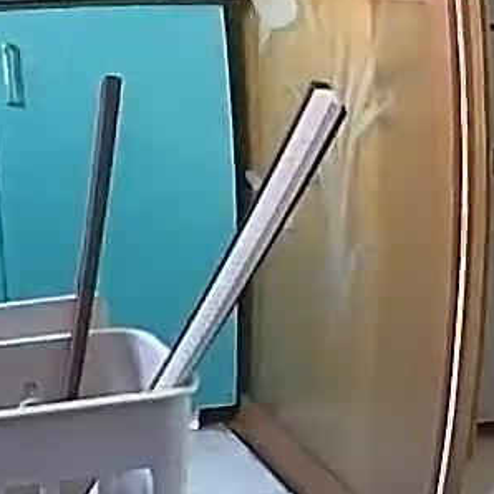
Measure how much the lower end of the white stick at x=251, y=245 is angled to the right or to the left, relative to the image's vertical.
left by 30°
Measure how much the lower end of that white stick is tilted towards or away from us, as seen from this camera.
away by 18°
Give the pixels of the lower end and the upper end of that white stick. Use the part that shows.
x=160, y=395 and x=334, y=91
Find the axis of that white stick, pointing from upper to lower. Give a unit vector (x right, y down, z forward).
[-0.50, 0.81, 0.31]
